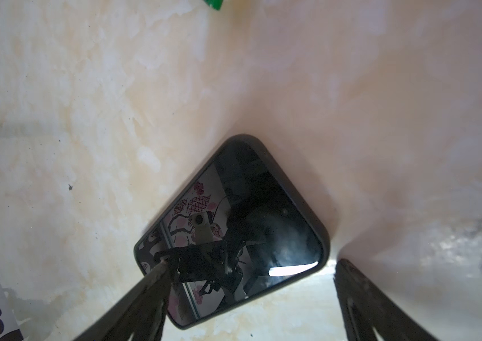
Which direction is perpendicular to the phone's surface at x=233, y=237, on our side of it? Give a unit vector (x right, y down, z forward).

[-0.49, 0.22, -0.85]

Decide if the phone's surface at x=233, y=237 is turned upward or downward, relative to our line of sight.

Down

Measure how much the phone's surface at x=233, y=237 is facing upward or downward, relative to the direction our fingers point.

Up by 15°

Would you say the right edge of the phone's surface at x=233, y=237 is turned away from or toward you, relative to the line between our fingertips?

Toward

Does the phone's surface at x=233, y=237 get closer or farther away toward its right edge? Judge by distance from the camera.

Closer

